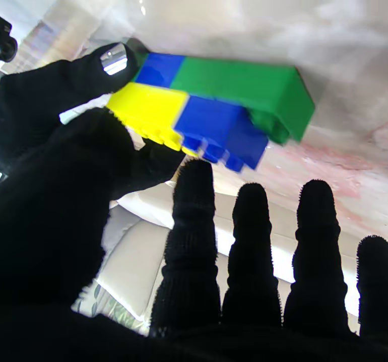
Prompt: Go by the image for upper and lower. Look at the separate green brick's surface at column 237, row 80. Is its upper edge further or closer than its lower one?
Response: further

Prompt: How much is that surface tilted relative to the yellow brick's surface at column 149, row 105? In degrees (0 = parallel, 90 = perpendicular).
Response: 5°

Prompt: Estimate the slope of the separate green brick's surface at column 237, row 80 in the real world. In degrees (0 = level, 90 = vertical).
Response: 86°

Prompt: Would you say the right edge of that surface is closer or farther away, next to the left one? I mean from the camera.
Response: closer

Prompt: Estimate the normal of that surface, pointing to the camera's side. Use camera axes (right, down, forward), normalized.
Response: [-0.56, -0.41, -0.72]

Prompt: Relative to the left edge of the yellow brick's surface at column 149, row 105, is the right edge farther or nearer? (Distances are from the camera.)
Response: nearer

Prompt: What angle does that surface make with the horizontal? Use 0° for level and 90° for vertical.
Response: 89°

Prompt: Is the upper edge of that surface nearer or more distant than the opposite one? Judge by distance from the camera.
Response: more distant

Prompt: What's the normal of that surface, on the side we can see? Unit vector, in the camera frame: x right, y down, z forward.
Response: [-0.61, -0.34, -0.72]

